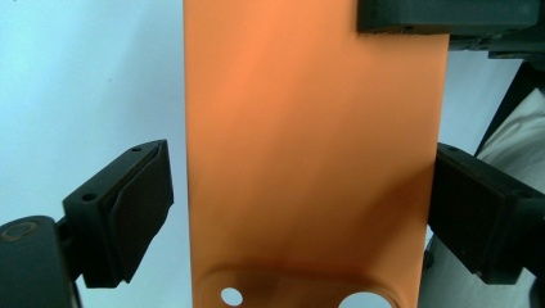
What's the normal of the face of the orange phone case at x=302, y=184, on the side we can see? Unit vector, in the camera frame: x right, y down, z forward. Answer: x=-0.05, y=0.25, z=-0.97
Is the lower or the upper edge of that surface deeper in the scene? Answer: The lower edge.
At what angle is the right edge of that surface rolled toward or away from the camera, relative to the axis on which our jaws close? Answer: Toward the camera by 3 deg.
